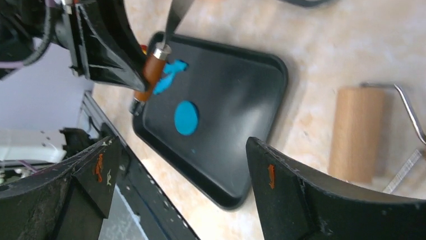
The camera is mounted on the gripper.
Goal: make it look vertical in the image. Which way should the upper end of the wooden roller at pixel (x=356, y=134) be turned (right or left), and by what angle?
Turn it 6 deg left
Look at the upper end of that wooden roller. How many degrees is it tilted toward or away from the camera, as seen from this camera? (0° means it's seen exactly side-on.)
4 deg toward
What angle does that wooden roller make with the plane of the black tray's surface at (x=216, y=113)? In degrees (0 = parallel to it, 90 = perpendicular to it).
0 deg
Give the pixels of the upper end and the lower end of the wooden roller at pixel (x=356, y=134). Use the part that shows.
(x=361, y=87) and (x=351, y=182)
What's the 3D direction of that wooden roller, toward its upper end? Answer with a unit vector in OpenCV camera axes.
x=0.09, y=-0.99, z=-0.07
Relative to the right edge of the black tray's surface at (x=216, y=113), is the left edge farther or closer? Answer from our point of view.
Farther
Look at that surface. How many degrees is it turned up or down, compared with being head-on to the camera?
3 deg up
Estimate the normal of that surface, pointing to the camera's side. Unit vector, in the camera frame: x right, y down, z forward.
x=-0.67, y=-0.01, z=-0.75
